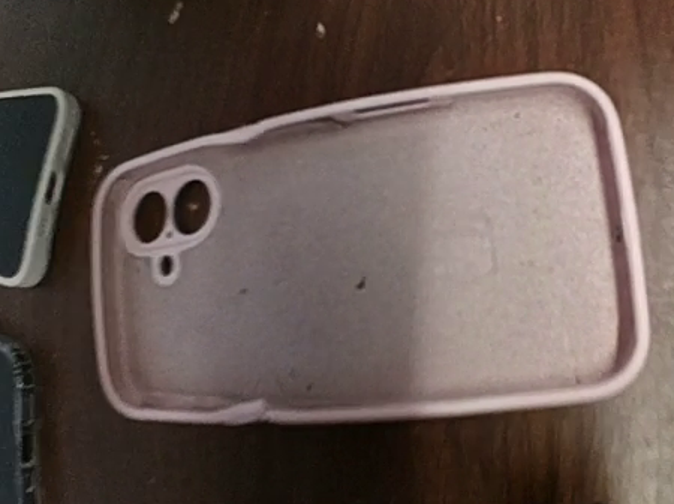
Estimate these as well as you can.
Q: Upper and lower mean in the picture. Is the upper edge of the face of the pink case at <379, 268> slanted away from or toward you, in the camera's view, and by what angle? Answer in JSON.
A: {"direction": "away", "degrees": 6}
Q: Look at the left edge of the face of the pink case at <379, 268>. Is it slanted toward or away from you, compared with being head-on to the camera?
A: Away
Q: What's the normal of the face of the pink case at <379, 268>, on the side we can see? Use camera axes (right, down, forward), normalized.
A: (-0.37, -0.14, -0.92)
